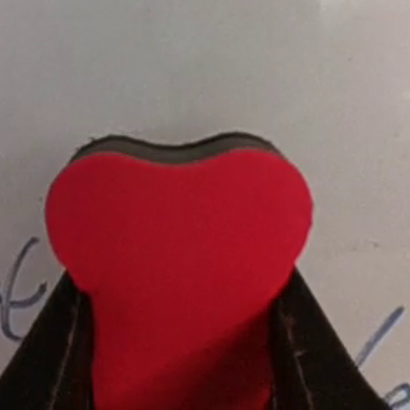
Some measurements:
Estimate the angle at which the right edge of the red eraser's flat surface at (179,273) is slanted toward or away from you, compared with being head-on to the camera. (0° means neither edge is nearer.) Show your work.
Normal (right, down, forward): x=0.01, y=0.29, z=-0.96
Result: 2° toward me

